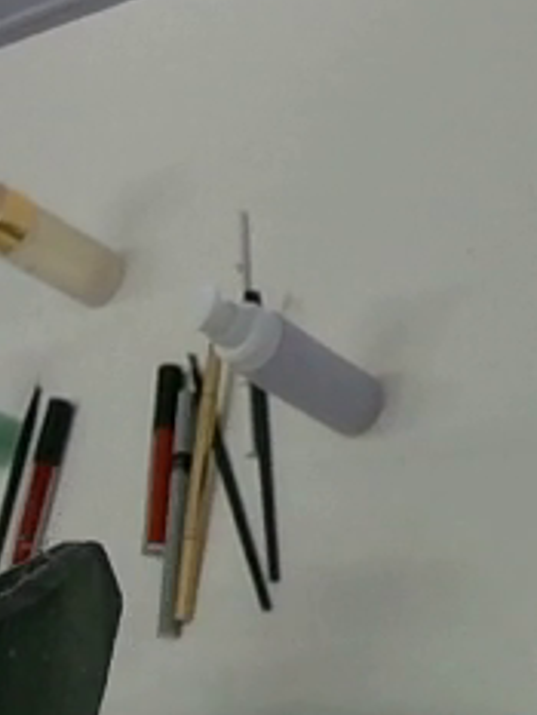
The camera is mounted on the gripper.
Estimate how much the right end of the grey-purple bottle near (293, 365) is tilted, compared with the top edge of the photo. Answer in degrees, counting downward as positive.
32
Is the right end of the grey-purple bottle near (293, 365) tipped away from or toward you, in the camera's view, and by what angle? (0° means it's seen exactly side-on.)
38 deg away.
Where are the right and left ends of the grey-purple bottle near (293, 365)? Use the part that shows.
(378, 418) and (206, 310)
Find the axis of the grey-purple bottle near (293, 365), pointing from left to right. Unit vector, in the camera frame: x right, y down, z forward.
x=0.68, y=0.43, z=0.59
